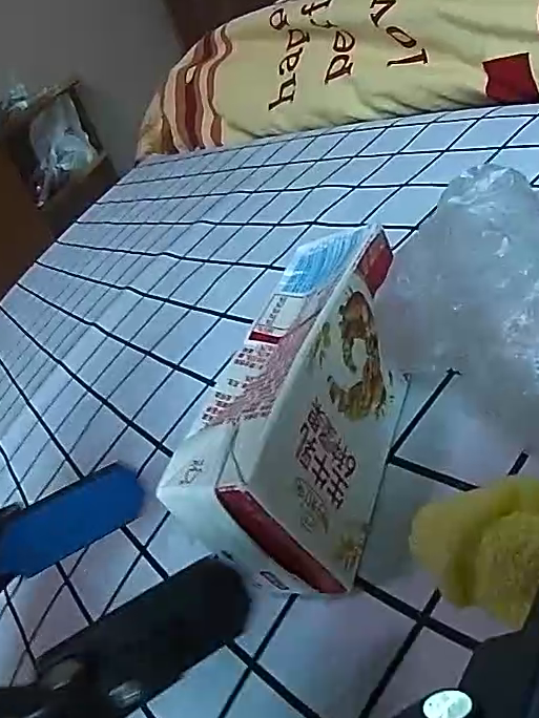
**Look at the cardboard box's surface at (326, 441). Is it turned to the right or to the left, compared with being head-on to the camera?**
Right.

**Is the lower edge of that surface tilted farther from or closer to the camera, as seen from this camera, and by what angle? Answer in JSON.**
{"direction": "closer", "degrees": 8}

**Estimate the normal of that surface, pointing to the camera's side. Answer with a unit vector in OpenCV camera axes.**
[0.74, -0.14, -0.65]

